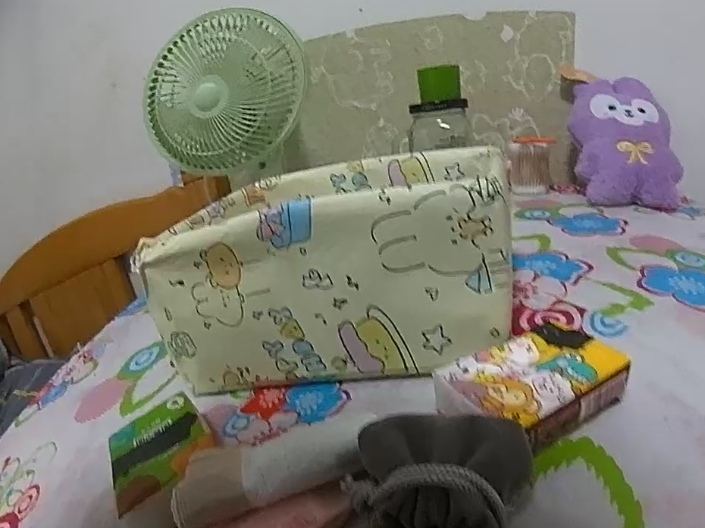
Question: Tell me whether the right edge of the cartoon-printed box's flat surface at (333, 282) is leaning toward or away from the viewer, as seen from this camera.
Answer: toward

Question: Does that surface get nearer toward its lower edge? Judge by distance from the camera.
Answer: no

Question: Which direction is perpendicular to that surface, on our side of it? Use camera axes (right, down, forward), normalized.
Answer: x=-0.25, y=0.35, z=-0.90

